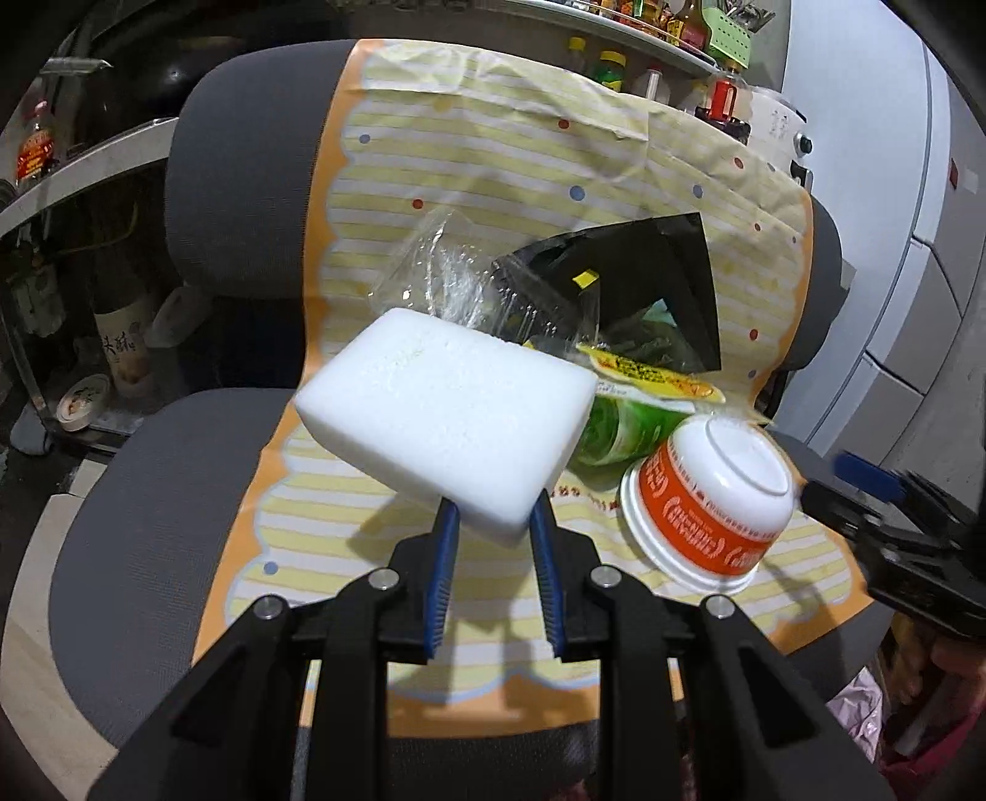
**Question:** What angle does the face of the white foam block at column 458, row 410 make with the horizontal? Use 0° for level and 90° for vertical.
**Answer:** 19 degrees

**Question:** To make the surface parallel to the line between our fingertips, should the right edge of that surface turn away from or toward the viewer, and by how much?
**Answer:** 0 degrees

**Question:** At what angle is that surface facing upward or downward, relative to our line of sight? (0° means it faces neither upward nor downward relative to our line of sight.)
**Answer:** Upward by 38 degrees

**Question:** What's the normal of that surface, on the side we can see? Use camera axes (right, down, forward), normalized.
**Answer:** x=0.01, y=-0.63, z=-0.78

